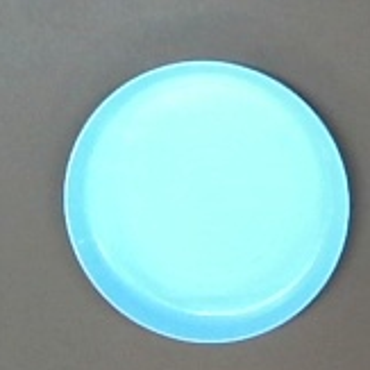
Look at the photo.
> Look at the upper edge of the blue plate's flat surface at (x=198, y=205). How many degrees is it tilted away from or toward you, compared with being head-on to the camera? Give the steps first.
Normal (right, down, forward): [-0.20, 0.16, -0.97]
Result: toward by 11°
